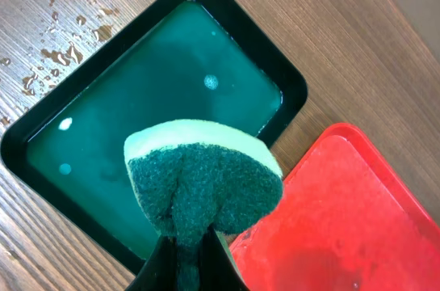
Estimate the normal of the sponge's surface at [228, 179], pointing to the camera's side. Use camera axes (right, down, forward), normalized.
x=0.20, y=0.47, z=-0.86
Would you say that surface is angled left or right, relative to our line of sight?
right
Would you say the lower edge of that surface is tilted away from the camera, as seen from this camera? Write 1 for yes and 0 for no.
1
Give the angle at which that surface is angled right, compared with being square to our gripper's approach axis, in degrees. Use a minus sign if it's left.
6
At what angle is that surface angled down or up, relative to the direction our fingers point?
2 degrees down
